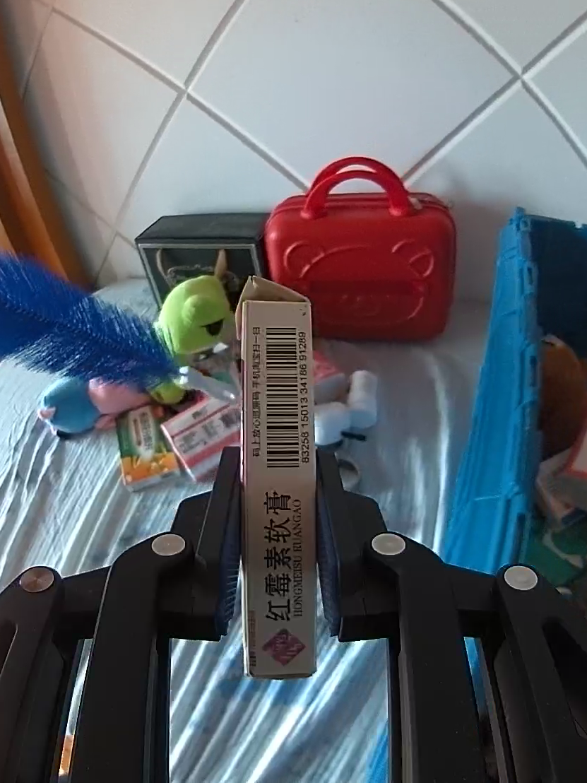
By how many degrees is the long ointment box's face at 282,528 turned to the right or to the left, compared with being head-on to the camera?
0°.
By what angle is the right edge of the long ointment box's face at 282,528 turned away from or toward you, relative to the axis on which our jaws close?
0°.
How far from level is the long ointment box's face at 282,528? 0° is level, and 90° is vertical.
29°.
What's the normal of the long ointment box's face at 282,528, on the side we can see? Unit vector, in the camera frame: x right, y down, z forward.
(0.02, -0.28, -0.96)
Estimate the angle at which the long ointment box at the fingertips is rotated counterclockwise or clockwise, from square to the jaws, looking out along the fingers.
1° counterclockwise.
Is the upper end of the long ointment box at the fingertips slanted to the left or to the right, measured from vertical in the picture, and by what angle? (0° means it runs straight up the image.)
1° to the left.
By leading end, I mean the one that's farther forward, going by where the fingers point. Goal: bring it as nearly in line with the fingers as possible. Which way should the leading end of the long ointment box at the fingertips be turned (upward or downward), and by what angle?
Turn it 54° downward.
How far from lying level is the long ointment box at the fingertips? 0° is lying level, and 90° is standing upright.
28°.
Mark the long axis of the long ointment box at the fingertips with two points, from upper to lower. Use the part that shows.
277,279 and 283,680
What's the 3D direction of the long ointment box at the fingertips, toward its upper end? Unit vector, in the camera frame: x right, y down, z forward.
(-0.02, -0.97, 0.26)
